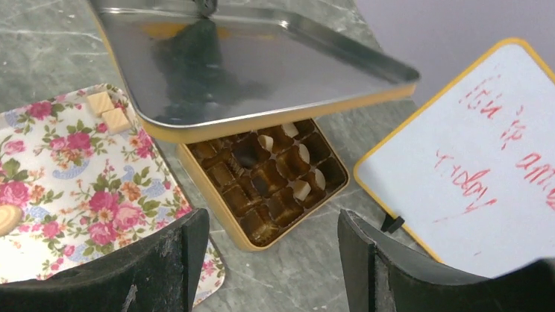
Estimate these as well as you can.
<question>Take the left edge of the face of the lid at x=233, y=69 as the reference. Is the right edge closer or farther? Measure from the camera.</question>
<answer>Farther</answer>
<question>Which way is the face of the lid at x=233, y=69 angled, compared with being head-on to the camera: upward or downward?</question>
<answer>Upward</answer>
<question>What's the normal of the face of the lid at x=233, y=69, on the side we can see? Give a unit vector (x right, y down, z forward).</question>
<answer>(0.15, -0.82, -0.55)</answer>
